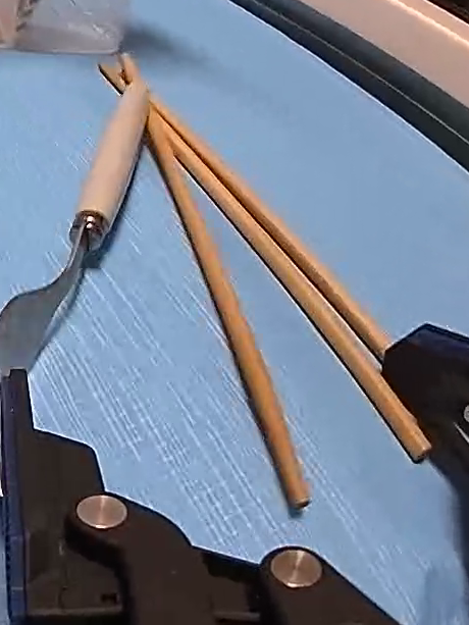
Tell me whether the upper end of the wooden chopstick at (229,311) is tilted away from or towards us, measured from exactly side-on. Away
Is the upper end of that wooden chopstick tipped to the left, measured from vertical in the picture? Yes
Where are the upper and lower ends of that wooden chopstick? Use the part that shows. (145,117) and (300,509)
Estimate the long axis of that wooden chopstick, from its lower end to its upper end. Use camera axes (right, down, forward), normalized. (-0.30, -0.72, 0.63)
